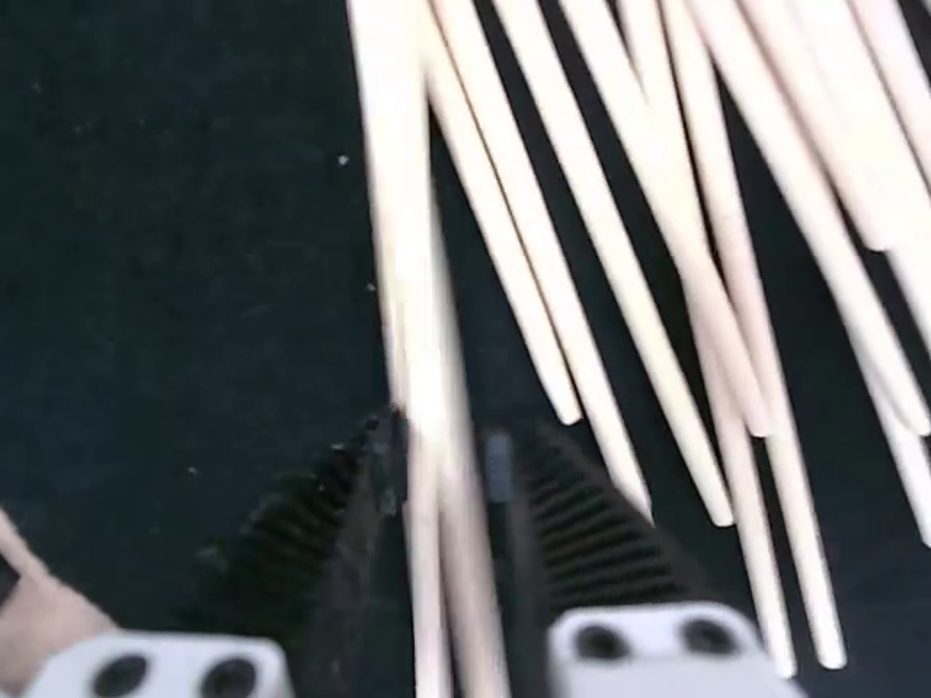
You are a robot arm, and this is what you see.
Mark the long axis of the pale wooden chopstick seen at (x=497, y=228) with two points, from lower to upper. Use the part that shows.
(x=571, y=423) and (x=415, y=13)

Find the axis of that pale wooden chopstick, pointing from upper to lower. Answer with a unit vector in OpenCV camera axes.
x=0.37, y=0.85, z=0.38

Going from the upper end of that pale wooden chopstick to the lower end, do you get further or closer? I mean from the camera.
Further

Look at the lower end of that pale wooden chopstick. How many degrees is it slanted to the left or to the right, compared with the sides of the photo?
Right by 21°

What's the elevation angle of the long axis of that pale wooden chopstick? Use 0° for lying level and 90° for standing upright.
2°

